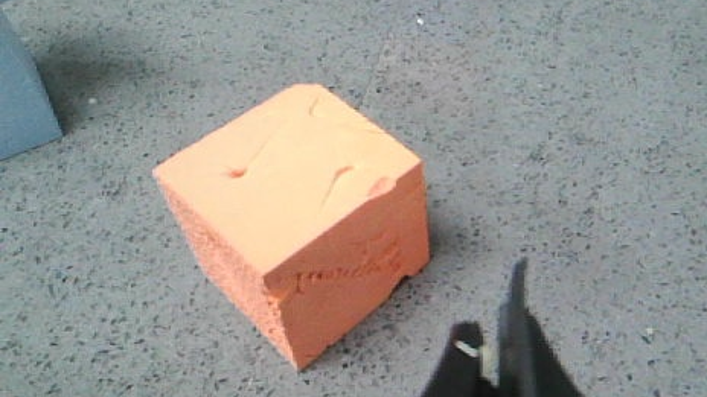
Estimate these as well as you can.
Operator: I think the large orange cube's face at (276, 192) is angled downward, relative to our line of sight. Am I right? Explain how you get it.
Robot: Normal (right, down, forward): (-0.12, -0.63, -0.76)
Result: No
